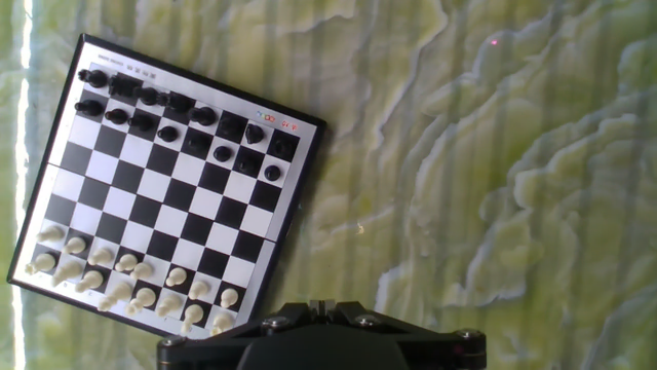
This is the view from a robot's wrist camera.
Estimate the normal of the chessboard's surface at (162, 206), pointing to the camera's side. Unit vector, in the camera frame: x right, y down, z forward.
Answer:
x=0.00, y=0.09, z=-1.00
